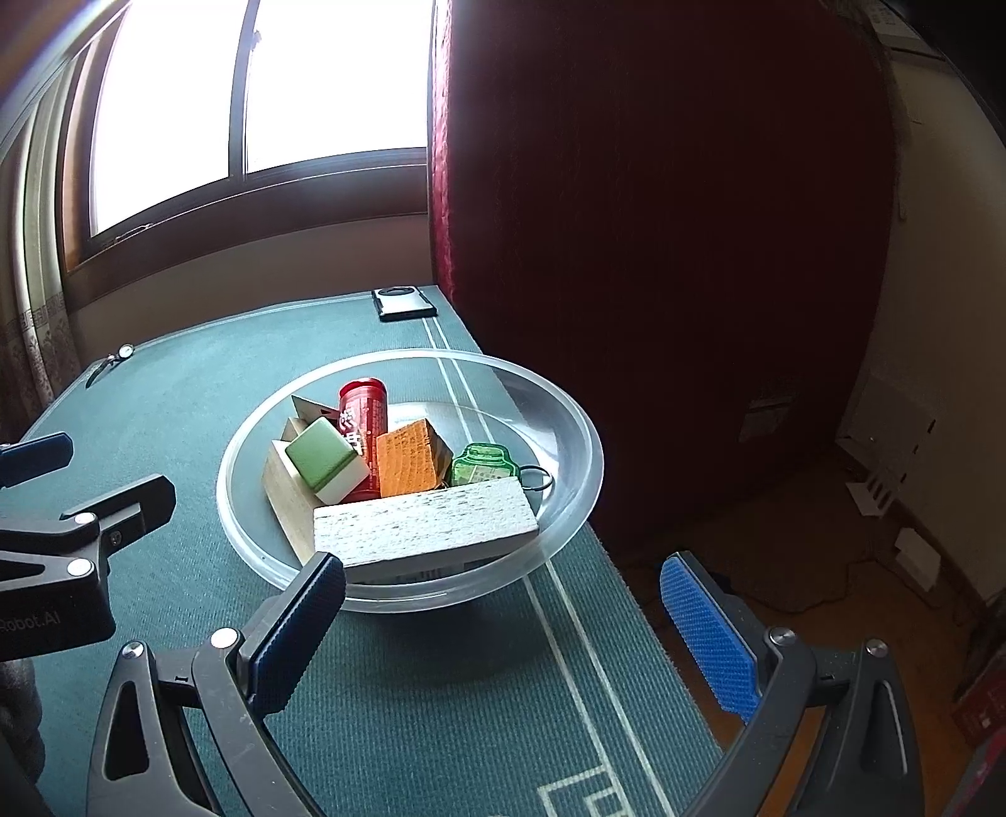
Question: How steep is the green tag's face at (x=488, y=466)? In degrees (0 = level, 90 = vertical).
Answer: 2°

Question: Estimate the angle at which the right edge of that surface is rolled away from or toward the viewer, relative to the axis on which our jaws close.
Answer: away by 5°

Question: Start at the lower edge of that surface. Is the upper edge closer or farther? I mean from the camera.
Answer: farther

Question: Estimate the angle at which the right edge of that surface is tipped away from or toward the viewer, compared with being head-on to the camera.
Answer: away by 5°

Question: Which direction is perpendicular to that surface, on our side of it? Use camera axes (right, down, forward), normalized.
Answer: x=0.08, y=-0.85, z=-0.52

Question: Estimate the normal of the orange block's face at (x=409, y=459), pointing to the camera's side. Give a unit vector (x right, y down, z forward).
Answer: x=-0.26, y=-0.59, z=-0.76

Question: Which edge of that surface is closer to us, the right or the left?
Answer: right

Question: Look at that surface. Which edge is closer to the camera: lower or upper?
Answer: lower

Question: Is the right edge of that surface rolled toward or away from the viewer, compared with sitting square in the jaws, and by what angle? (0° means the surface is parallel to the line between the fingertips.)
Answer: toward by 15°

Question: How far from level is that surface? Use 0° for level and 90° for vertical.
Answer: 27°

